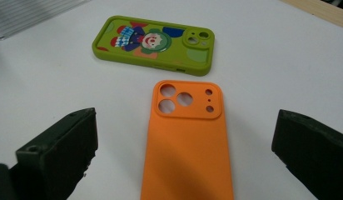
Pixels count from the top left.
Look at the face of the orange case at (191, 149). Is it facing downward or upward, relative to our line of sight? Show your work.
Normal (right, down, forward): [0.01, -0.50, -0.87]
Result: Upward.
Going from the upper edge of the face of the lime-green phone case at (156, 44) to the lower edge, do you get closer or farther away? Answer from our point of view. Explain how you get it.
Normal (right, down, forward): [0.03, -0.51, -0.86]
Result: Closer.
